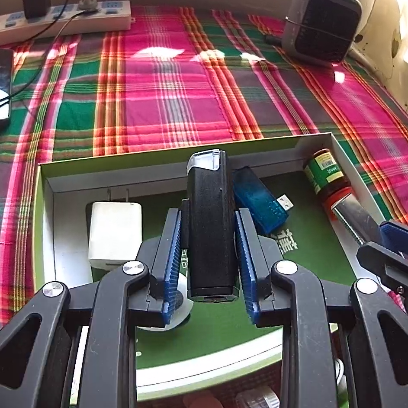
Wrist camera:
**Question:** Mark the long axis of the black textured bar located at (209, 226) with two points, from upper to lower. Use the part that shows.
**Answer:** (205, 149) and (213, 302)

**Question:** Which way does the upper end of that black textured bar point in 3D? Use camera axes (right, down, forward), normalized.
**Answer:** (-0.04, -0.93, 0.37)

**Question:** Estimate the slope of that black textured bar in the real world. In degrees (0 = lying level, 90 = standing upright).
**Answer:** 7 degrees

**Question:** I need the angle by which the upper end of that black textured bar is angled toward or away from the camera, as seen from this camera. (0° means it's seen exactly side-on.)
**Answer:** away by 19 degrees

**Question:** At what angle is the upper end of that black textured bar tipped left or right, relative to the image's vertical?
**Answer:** left by 3 degrees

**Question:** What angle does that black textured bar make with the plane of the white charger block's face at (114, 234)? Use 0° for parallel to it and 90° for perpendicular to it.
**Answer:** 8 degrees

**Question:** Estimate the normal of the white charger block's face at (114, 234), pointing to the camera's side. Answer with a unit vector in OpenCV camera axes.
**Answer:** (0.19, -0.50, -0.84)

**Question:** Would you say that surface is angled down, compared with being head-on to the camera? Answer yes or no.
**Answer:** no

